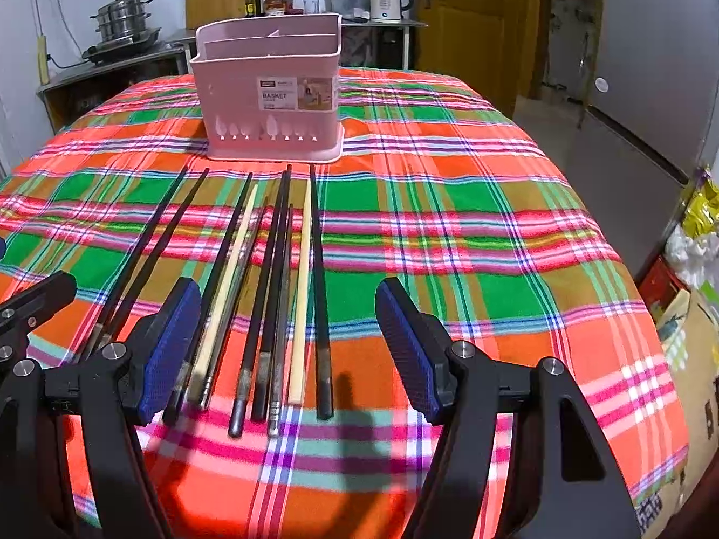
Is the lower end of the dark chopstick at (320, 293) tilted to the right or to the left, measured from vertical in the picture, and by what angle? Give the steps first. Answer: Ends: lower (324, 420); upper (312, 164)
Result: To the right by 3 degrees.
